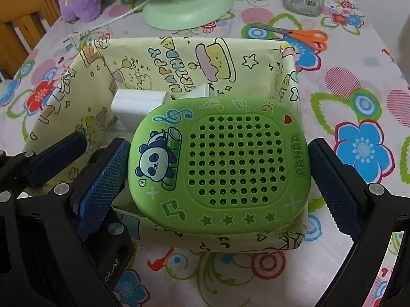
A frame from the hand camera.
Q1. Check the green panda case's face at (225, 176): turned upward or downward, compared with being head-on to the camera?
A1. Upward

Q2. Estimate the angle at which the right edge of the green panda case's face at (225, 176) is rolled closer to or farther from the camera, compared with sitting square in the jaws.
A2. 0°

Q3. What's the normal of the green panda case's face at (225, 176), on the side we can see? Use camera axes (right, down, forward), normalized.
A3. x=-0.05, y=-0.31, z=-0.95

